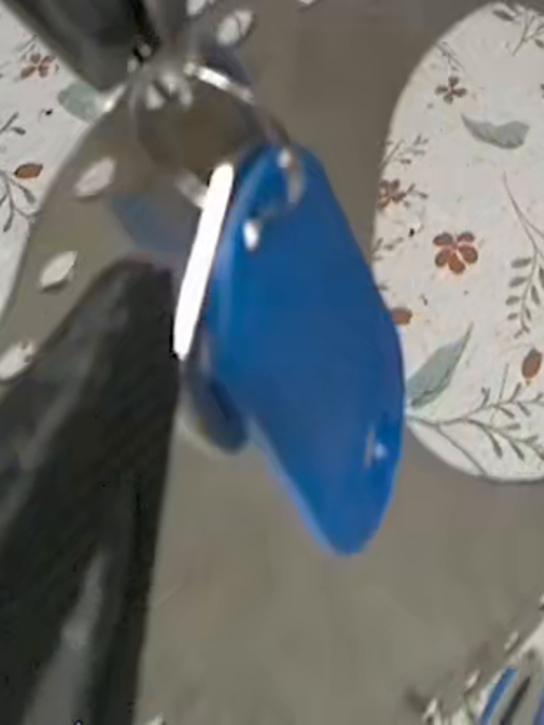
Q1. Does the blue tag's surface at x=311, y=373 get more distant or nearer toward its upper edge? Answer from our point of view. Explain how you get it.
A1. Normal (right, down, forward): x=0.79, y=0.17, z=-0.59
Result: Nearer

